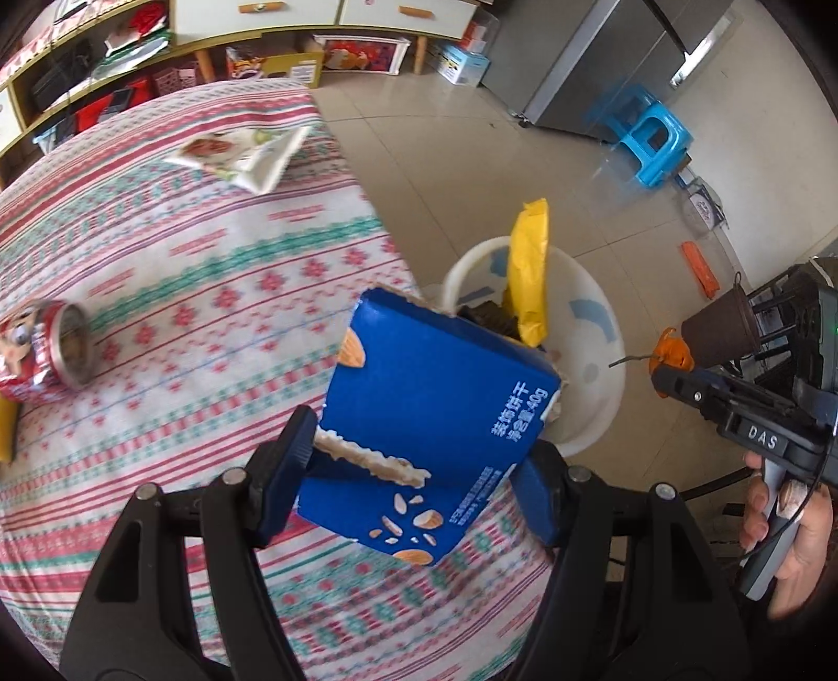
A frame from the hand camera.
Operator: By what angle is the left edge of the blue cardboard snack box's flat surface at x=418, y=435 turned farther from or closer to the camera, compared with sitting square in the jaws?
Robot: Farther from the camera by 8°
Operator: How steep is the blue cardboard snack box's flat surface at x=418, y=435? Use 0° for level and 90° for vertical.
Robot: 43°
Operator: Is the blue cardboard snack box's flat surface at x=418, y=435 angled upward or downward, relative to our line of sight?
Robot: Downward
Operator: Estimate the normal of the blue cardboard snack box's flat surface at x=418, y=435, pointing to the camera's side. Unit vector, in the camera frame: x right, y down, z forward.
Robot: [-0.08, 0.25, -0.97]
